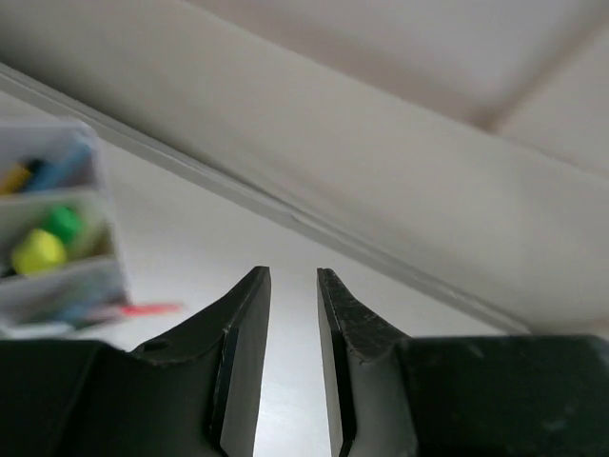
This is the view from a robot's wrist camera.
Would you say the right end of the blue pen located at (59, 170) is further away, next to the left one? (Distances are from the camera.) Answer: Nope.
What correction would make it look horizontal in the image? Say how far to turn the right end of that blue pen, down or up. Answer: Turn it 36° down.
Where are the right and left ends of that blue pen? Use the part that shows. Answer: (90, 147) and (25, 194)
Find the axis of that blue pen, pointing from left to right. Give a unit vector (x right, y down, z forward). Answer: [0.85, -0.46, -0.24]
